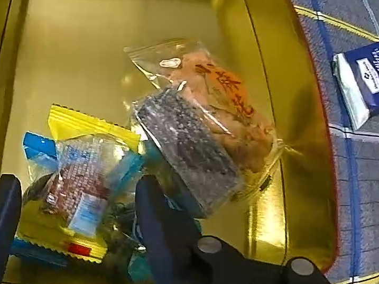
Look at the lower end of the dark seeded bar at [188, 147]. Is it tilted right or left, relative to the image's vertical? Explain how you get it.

Ends: lower [226, 201]; upper [149, 94]
Result: right

